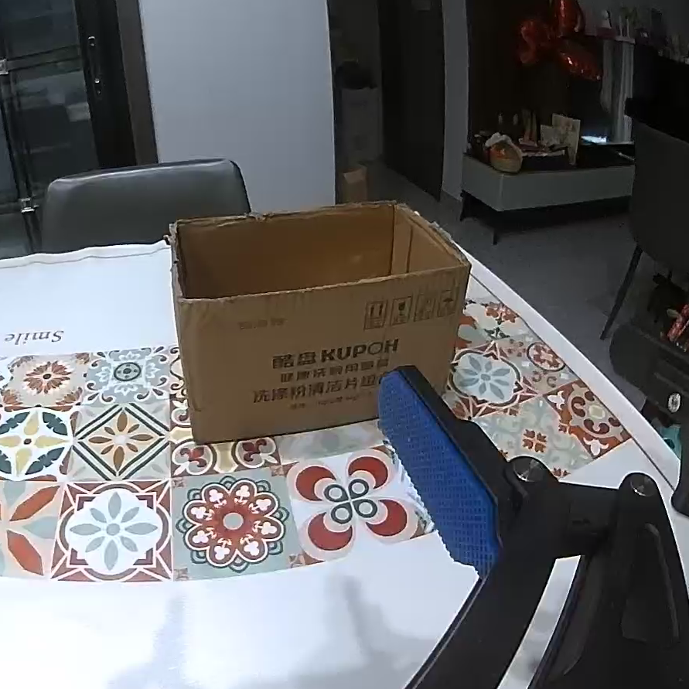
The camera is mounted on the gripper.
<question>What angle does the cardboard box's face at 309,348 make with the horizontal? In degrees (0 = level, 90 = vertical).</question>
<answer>89 degrees</answer>
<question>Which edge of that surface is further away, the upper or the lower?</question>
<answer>the lower edge</answer>
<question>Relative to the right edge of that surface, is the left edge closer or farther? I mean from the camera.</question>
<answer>closer</answer>
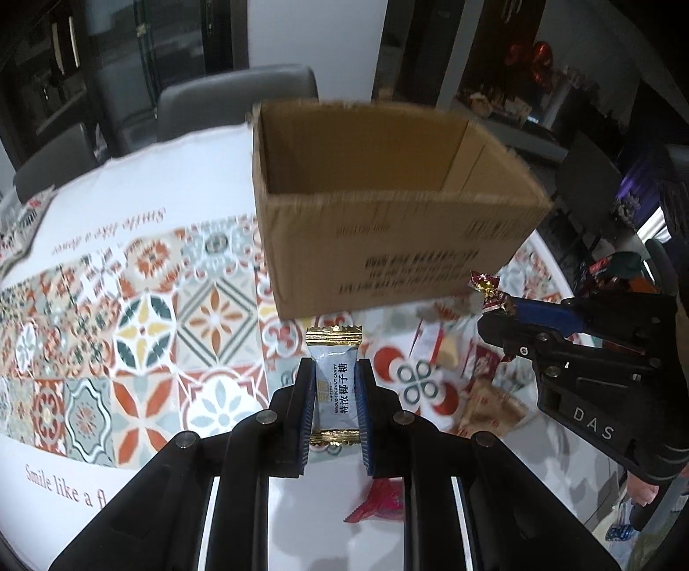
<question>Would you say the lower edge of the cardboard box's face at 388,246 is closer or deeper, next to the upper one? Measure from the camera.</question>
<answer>deeper</answer>
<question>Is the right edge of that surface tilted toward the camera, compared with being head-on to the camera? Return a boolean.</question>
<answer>false</answer>
